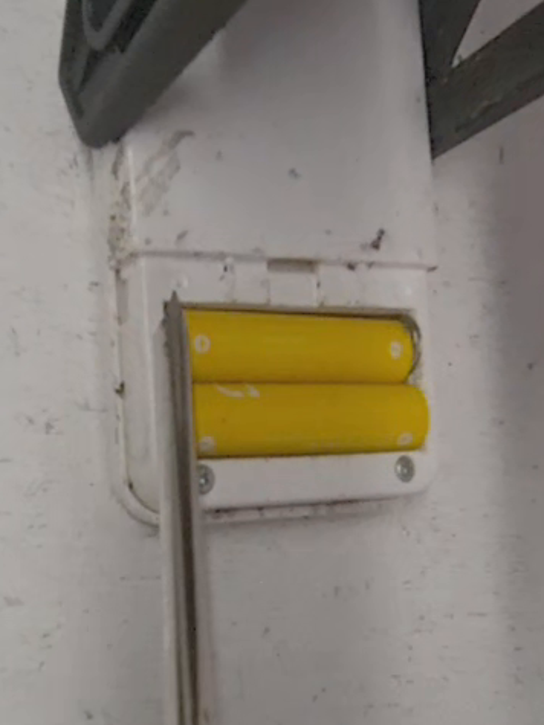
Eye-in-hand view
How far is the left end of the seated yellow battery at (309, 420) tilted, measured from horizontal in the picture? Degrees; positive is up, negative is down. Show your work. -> Ends: left (193, 422); right (428, 418)
Result: -1
